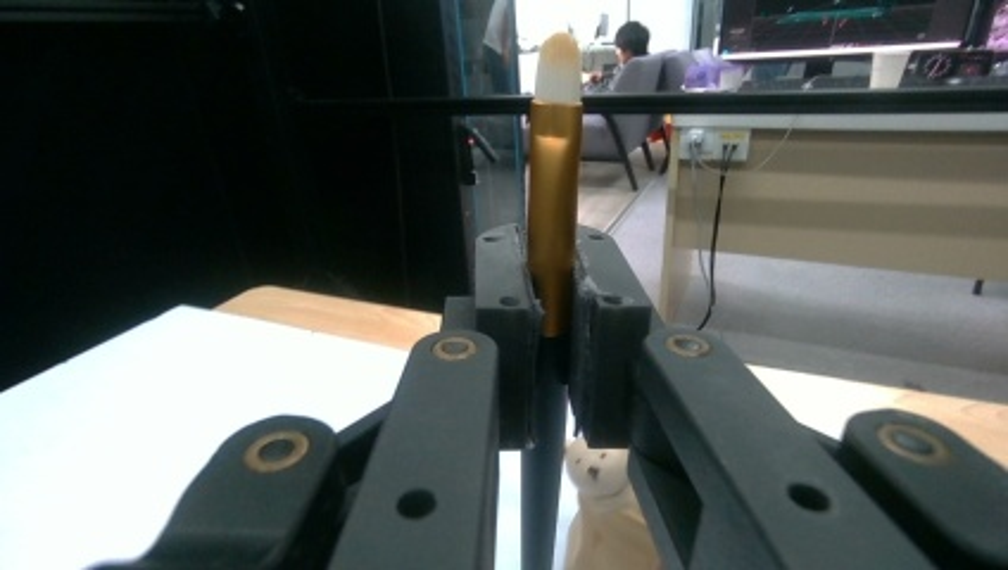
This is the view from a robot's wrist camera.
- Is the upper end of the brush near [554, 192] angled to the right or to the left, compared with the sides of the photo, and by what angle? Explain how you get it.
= Ends: upper [562, 34]; lower [547, 336]
Result: 3 degrees right
